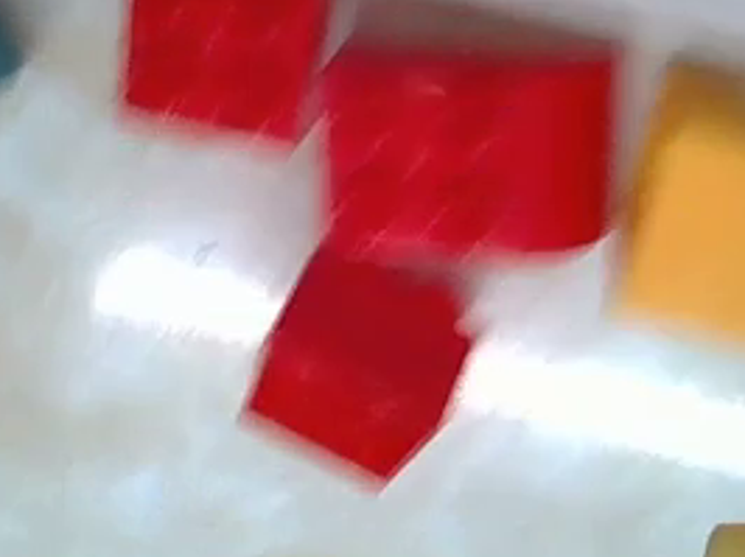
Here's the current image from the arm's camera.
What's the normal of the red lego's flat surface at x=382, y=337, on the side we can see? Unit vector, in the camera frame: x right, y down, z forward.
x=0.22, y=-0.44, z=-0.87
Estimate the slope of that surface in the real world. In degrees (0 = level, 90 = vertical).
58°
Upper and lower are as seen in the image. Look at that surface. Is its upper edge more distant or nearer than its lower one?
more distant
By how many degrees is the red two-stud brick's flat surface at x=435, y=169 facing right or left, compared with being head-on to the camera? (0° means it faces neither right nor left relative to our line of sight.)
left by 6°
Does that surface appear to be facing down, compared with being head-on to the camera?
yes
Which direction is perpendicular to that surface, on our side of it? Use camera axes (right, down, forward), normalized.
x=-0.16, y=0.38, z=-0.91
